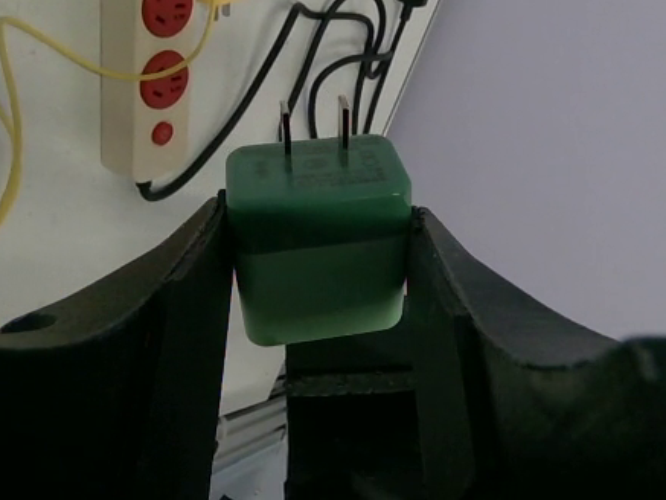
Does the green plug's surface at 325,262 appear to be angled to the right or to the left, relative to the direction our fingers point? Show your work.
Normal (right, down, forward): x=0.16, y=0.62, z=-0.77
Fingers: x=0.03, y=-0.87, z=0.49
Result: To the right
